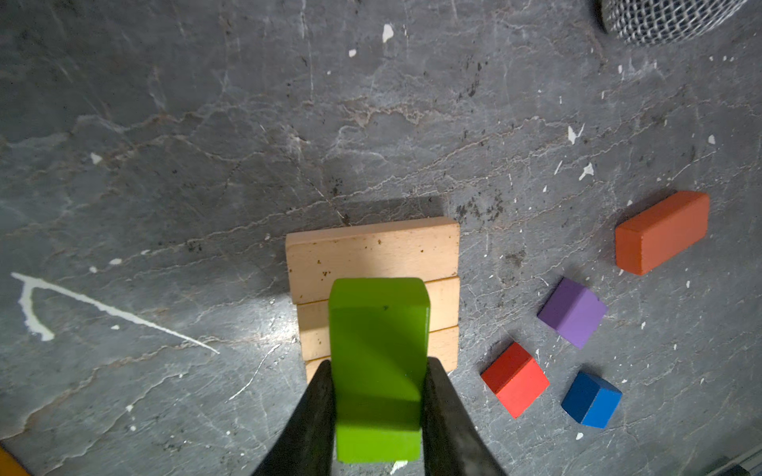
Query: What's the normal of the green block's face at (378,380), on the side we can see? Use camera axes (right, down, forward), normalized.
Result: [0.01, 0.30, -0.95]
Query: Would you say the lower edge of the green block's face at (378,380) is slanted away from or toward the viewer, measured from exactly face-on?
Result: away
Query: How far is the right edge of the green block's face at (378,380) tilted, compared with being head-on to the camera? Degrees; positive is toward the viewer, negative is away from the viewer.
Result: 0
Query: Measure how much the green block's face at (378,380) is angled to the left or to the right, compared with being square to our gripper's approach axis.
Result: 0°
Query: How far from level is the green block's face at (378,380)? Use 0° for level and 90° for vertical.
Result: 16°
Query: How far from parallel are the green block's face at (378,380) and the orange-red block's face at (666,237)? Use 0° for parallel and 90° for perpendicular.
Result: 16°
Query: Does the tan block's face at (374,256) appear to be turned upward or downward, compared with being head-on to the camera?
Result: down
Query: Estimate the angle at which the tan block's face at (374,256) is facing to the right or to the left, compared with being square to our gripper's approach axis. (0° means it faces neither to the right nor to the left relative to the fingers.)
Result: right by 16°
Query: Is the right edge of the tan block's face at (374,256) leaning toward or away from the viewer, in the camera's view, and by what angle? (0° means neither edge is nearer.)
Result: away by 17°
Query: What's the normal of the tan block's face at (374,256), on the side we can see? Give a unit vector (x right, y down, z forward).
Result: [0.29, 0.28, -0.92]
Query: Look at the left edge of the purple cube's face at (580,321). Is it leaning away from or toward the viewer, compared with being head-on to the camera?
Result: toward
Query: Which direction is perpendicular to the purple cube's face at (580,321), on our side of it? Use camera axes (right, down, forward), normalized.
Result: [0.29, 0.27, -0.92]
